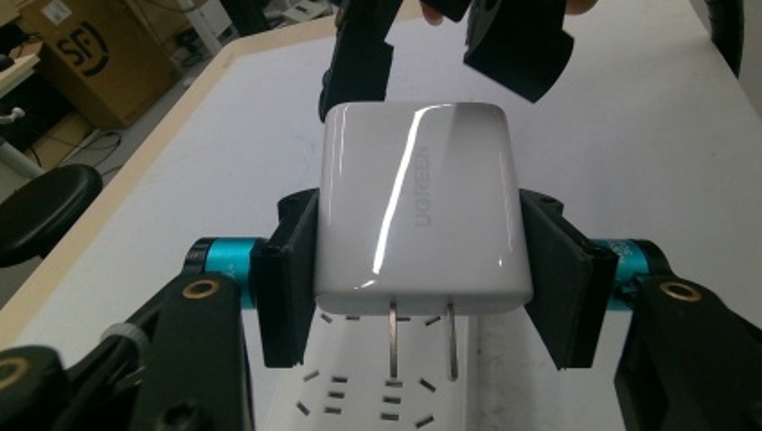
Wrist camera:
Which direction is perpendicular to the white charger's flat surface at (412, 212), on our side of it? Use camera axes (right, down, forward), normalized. [-0.03, -0.43, -0.90]
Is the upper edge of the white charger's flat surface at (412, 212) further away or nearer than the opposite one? further away
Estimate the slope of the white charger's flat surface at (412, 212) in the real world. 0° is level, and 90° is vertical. 22 degrees
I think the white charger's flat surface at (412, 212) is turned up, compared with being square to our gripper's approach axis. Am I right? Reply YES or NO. YES
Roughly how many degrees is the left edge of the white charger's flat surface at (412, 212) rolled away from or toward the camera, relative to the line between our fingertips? 2 degrees away from the camera
